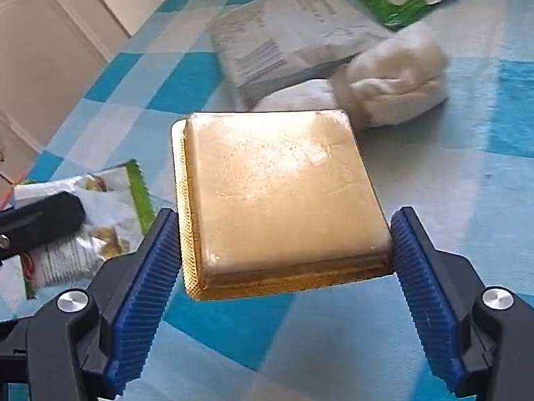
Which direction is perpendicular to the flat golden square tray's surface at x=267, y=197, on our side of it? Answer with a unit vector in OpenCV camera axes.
x=0.02, y=-0.48, z=-0.88
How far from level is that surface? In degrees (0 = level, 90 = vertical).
26 degrees
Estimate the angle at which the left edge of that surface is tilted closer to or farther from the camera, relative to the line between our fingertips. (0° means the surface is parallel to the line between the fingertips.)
Closer by 4 degrees
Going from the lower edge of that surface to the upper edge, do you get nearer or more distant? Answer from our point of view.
More distant
